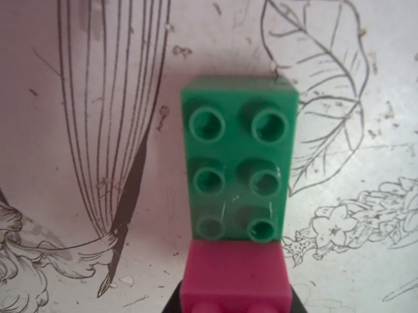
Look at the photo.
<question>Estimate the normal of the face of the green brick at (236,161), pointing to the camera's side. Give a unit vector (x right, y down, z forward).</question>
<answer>[-0.12, 0.44, -0.89]</answer>
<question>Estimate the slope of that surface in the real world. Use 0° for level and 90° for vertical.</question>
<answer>2 deg</answer>
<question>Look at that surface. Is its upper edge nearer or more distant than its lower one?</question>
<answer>Nearer</answer>
